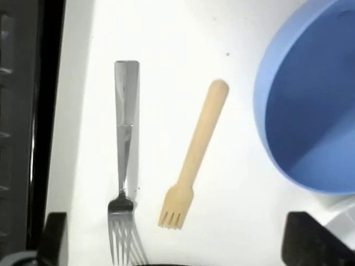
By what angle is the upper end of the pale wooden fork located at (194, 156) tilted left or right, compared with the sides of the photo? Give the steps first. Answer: Ends: upper (222, 80); lower (167, 229)
Result: Right by 20 deg.
